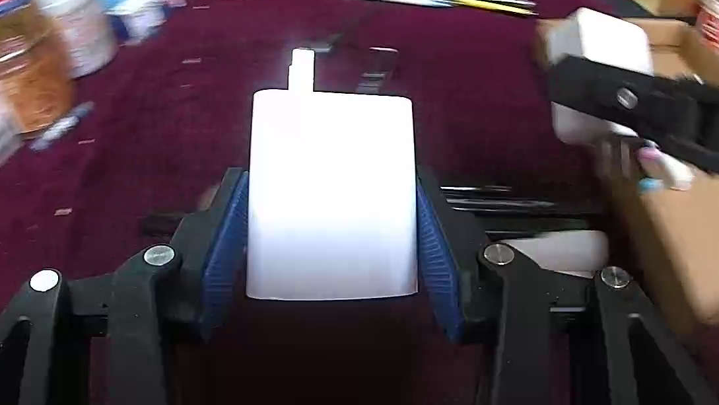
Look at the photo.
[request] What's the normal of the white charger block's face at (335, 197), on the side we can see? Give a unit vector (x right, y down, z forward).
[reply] x=0.22, y=-0.05, z=-0.97
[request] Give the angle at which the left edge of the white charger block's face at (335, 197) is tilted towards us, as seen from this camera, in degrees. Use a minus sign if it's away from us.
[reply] 10
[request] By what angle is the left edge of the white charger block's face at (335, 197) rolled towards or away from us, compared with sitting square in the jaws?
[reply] 8 deg towards
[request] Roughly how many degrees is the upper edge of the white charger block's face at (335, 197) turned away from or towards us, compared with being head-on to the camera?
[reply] 4 deg away
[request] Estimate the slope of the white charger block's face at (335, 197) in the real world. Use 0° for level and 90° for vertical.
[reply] 34 deg
